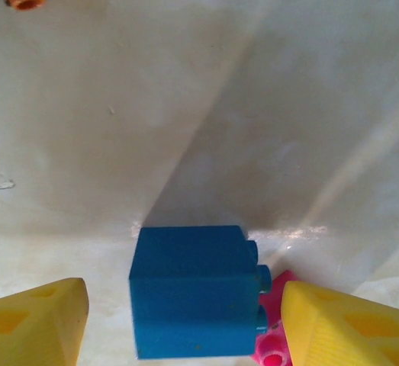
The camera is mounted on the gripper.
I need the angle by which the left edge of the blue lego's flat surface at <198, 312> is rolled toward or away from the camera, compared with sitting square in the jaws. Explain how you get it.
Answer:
Normal (right, down, forward): (0.08, 0.29, -0.95)
Line between the fingertips: (1.00, 0.01, 0.05)
Result: toward the camera by 2°
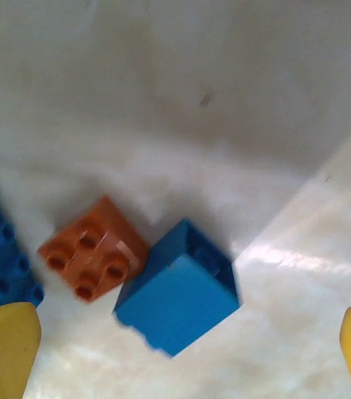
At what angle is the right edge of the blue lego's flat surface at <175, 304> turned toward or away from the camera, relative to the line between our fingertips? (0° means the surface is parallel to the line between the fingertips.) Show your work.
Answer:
Normal (right, down, forward): (-0.09, 0.36, -0.93)
Line between the fingertips: (1.00, 0.01, -0.04)
Result: toward the camera by 3°
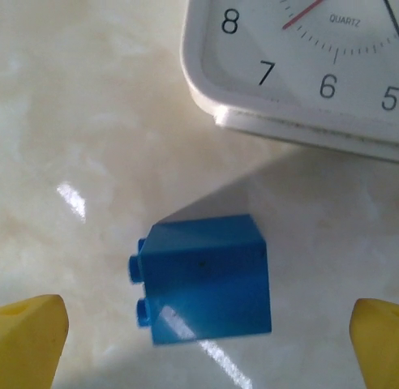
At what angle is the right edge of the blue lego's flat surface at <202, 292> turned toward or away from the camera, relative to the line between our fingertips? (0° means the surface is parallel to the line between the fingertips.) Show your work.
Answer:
Normal (right, down, forward): (0.00, 0.16, -0.99)
Line between the fingertips: (1.00, 0.01, -0.02)
Result: away from the camera by 2°
